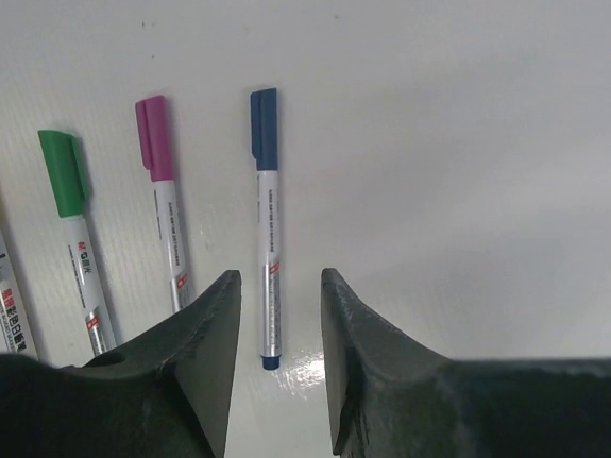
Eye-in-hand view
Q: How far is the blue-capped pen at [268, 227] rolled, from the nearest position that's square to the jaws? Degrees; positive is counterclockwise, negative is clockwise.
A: 3
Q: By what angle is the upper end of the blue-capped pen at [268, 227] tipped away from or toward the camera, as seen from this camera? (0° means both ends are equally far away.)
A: 8° toward the camera.
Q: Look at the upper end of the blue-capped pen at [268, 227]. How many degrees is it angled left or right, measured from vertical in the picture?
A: 2° left.
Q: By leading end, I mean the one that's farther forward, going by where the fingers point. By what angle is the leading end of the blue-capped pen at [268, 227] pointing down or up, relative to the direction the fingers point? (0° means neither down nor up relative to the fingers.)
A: 47° up.
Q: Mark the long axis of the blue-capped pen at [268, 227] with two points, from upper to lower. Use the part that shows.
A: [263, 88] and [275, 370]
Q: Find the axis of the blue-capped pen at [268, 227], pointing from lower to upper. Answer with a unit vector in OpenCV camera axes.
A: [-0.03, -0.99, -0.14]
